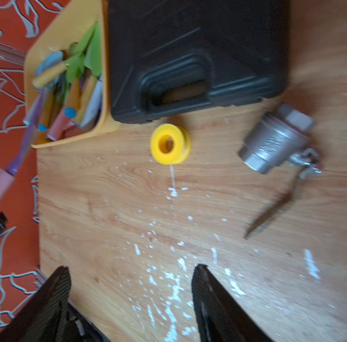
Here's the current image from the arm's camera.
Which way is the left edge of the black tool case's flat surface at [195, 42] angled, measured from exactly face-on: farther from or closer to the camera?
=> Farther.
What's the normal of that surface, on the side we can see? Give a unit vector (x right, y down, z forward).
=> (-0.51, 0.06, -0.86)
